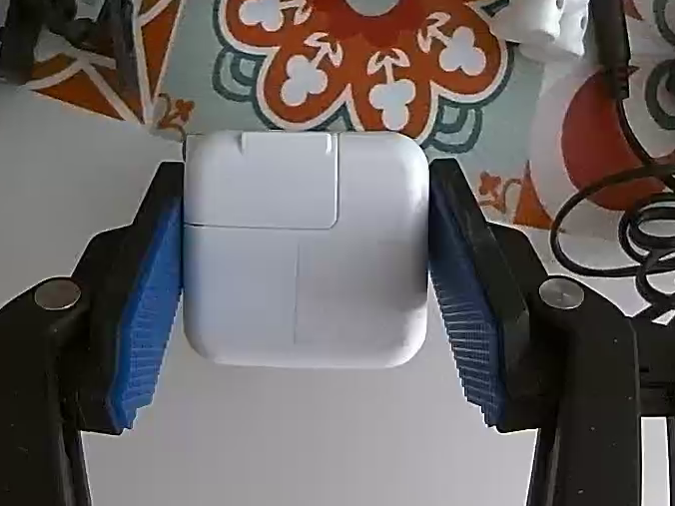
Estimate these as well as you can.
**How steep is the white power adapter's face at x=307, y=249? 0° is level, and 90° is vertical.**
6°

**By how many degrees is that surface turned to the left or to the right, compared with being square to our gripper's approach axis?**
left by 1°

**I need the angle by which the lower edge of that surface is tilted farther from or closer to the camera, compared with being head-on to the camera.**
farther by 8°

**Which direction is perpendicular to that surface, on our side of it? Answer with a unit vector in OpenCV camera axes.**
(0.03, 0.14, -0.99)

